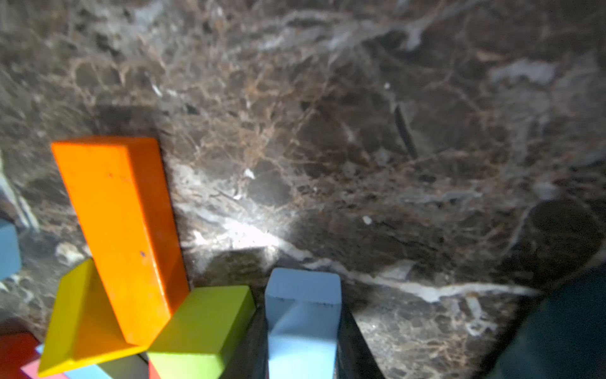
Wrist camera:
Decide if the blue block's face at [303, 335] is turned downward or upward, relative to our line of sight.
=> Downward
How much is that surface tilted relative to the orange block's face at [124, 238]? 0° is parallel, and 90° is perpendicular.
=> 3 degrees
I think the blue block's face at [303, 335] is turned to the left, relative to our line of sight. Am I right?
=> Yes
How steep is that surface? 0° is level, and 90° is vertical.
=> 4 degrees
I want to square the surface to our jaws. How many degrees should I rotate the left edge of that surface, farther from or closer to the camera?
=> Turn it closer to the camera by 6 degrees
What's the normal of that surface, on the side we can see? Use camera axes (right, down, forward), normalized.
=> [-0.10, 0.28, -0.95]
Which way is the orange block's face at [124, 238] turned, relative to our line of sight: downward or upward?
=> Downward
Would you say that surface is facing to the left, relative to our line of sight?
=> Yes
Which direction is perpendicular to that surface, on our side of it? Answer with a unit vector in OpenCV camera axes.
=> [-0.10, 0.34, -0.93]
